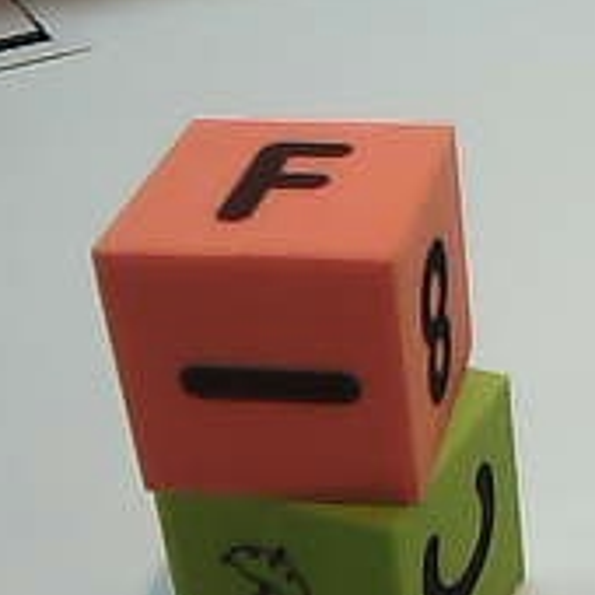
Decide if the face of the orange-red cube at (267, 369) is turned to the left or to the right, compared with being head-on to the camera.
left
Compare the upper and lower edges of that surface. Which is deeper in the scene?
lower
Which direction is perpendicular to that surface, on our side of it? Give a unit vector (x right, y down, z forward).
[-0.27, 0.51, -0.82]
